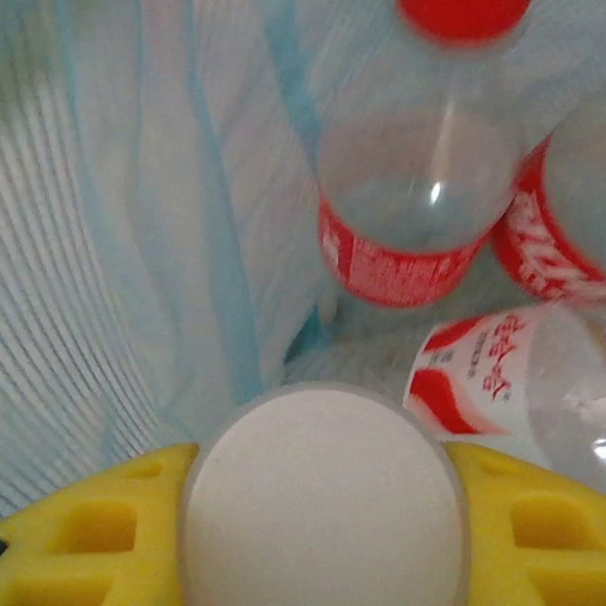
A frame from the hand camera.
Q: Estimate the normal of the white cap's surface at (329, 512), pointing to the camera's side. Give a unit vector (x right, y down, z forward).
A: [-0.03, -0.33, -0.94]
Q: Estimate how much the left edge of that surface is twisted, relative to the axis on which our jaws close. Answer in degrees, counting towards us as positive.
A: 0
